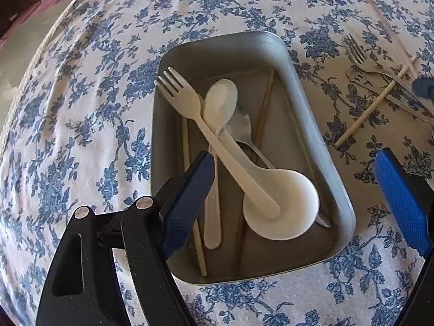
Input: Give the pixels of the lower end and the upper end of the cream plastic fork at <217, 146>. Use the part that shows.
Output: <278, 216> and <165, 70>
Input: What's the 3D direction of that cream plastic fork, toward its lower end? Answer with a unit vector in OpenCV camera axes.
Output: (0.58, 0.76, -0.29)
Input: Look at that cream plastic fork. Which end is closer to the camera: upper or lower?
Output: The lower end.
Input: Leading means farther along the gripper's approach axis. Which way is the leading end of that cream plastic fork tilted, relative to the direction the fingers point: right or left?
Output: Left.
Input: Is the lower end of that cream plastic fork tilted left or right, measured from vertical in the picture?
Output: Right.
